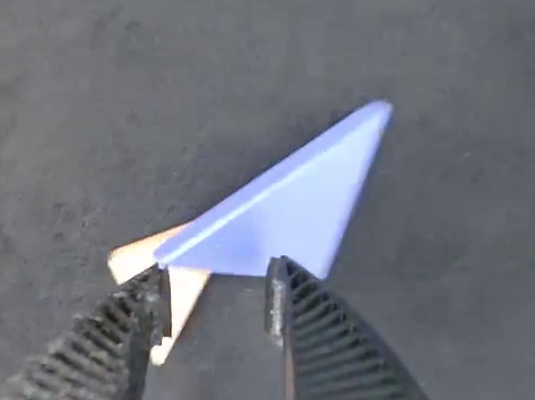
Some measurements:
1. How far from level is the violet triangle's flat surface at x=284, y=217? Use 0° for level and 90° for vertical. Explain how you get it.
Normal (right, down, forward): x=0.27, y=0.37, z=-0.89
Up: x=0.16, y=0.30, z=-0.94
Result: 8 deg
